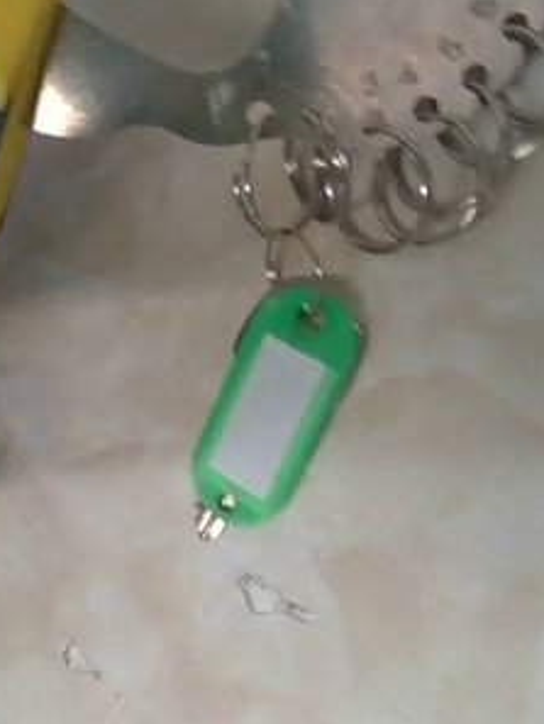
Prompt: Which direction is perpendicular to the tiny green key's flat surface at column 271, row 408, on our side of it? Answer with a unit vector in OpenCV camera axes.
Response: [-0.48, -0.04, -0.88]

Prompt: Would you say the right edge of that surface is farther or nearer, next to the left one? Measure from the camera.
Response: Nearer.

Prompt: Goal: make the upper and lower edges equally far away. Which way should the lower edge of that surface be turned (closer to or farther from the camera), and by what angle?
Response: 0 deg.

